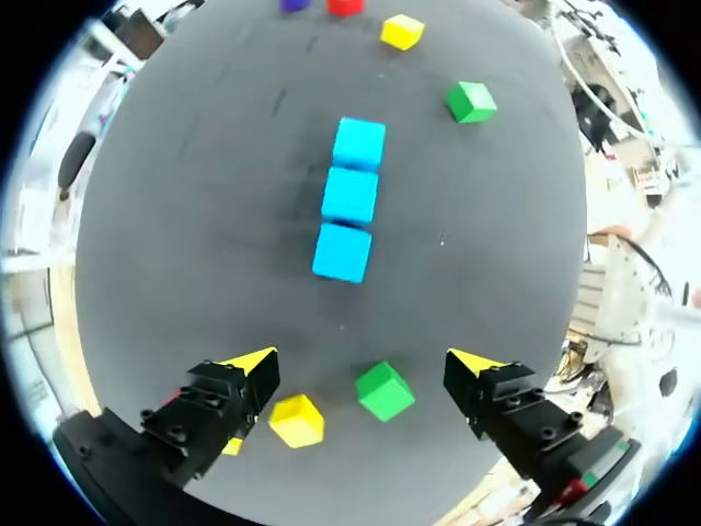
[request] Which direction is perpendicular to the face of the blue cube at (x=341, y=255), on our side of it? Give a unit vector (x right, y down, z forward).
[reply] [0.04, 0.04, -1.00]
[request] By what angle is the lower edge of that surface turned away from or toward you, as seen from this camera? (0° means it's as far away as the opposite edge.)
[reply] 0°.
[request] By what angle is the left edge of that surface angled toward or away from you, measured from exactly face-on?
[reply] 0°.
